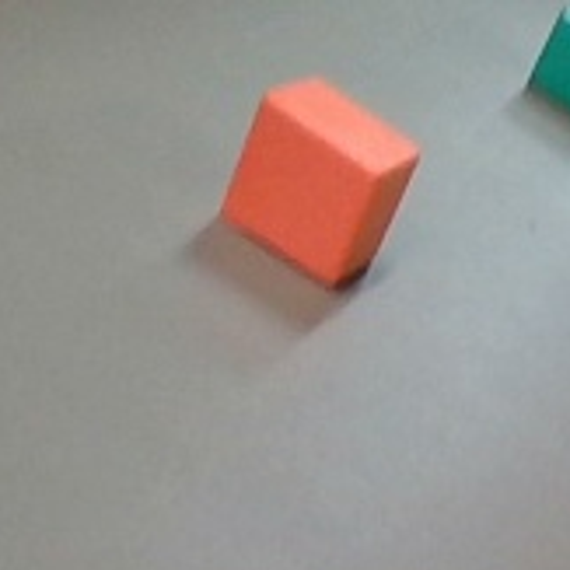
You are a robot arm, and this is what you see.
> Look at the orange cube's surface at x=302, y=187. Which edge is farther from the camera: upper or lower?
the lower edge
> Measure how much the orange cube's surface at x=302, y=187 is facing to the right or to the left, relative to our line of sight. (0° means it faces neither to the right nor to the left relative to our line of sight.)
23 deg to the left
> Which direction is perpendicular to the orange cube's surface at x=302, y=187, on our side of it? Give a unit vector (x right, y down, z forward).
[-0.39, 0.25, -0.89]
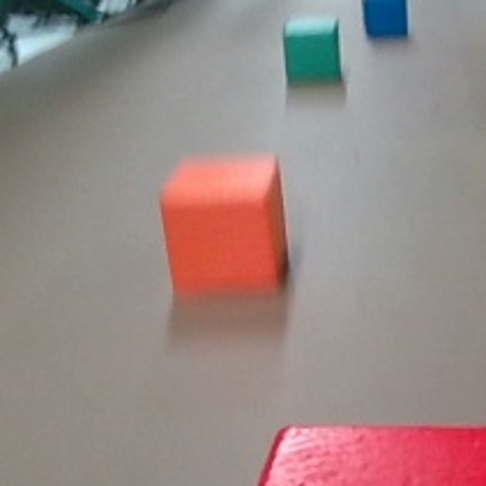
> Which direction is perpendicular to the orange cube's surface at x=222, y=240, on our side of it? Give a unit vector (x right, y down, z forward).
[-0.14, 0.40, -0.90]
